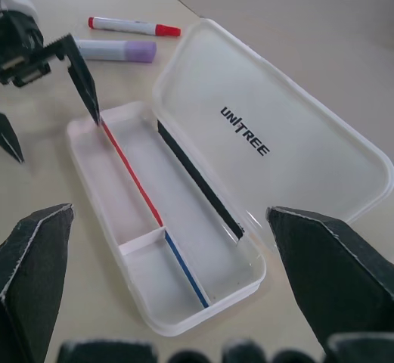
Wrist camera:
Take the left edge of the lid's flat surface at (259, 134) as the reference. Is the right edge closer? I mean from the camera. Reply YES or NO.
YES
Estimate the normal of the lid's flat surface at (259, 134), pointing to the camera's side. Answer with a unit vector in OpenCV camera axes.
x=-0.70, y=0.02, z=-0.71
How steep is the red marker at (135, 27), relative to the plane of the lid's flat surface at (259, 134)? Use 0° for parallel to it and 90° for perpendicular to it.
39°
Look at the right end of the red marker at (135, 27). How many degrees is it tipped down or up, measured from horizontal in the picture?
down by 7°
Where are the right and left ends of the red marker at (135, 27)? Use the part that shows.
(180, 32) and (88, 22)
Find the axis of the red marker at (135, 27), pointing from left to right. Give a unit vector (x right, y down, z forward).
x=0.97, y=0.23, z=-0.07
